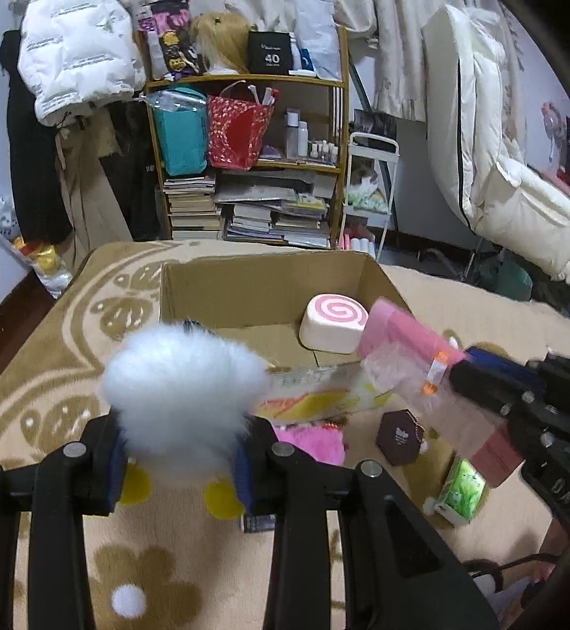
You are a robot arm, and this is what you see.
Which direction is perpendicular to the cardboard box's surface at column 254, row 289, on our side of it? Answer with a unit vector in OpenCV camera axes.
x=0.27, y=0.70, z=-0.66
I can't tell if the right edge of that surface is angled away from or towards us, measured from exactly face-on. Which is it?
Away.
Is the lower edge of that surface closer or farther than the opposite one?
Farther.
